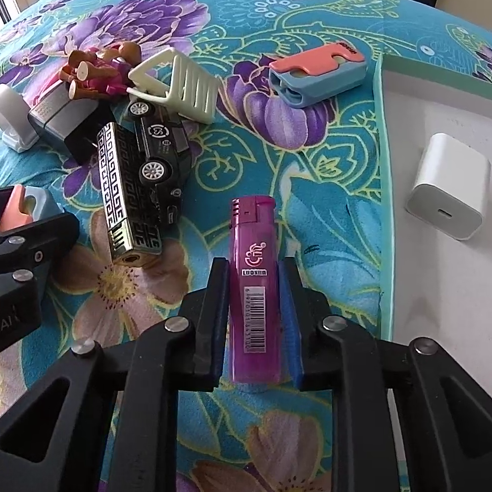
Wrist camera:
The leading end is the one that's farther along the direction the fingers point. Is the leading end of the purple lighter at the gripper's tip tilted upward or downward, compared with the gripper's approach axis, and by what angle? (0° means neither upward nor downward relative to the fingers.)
Up by 44°.

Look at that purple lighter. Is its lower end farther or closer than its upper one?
Closer.

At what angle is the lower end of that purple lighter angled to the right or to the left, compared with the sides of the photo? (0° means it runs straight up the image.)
Right by 1°.

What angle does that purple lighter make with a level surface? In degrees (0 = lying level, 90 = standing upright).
0°.

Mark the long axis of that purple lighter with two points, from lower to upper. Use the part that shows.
(256,383) and (253,195)

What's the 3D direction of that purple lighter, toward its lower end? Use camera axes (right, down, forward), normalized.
[0.01, 0.94, -0.35]

